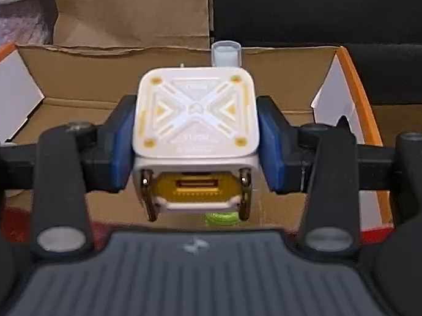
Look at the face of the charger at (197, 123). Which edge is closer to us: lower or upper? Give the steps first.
Normal (right, down, forward): (0.03, -0.53, -0.84)
Result: the lower edge
